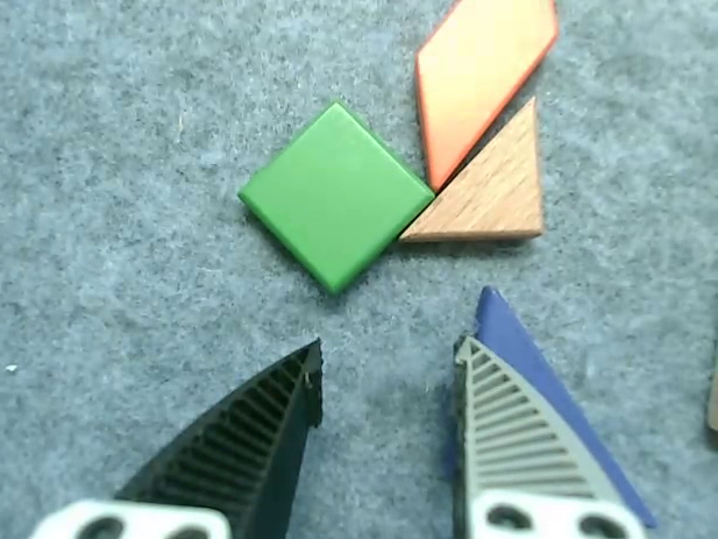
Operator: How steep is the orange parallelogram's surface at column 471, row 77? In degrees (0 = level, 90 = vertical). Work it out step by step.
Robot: Normal (right, down, forward): (-0.04, -0.08, -1.00)
Up: (-0.01, -0.11, -0.99)
Result: 2°
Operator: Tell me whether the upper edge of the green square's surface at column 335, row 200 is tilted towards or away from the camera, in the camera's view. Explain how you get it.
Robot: Normal (right, down, forward): (-0.02, -0.12, -0.99)
Result: away
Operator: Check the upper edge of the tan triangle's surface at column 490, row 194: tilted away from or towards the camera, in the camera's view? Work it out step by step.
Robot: Normal (right, down, forward): (0.00, -0.12, -0.99)
Result: away
